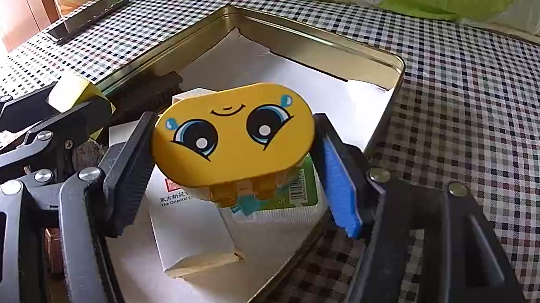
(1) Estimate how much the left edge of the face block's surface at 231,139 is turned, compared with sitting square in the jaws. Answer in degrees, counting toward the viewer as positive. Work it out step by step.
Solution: Normal (right, down, forward): (0.02, -0.31, -0.95)
Line between the fingertips: (0.99, -0.02, 0.13)
Result: -6
